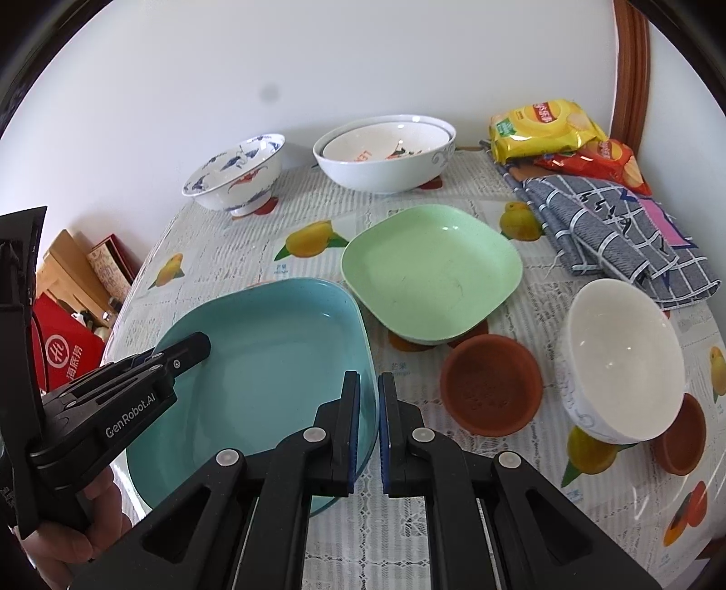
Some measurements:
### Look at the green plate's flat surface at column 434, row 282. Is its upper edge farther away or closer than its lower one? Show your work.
Normal (right, down, forward): x=-0.20, y=-0.60, z=-0.78
Result: Farther away

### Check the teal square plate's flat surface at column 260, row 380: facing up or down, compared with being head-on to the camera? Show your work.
Normal (right, down, forward): x=-0.11, y=-0.55, z=-0.83
Result: Up

